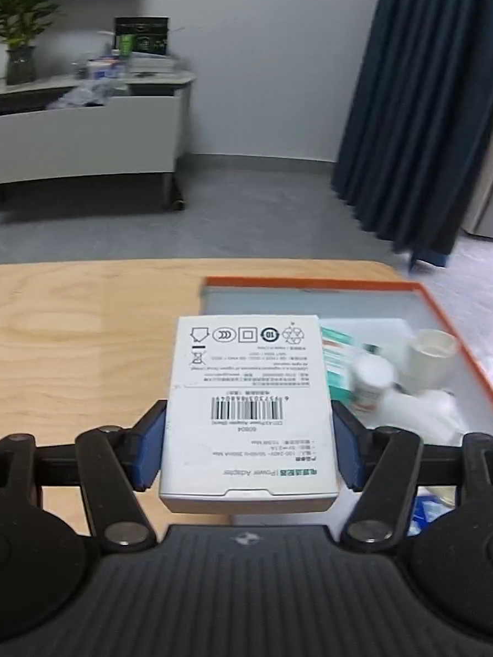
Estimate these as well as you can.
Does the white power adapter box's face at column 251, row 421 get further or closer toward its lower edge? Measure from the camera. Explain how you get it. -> Normal (right, down, forward): [0.00, -0.66, -0.75]
Result: closer
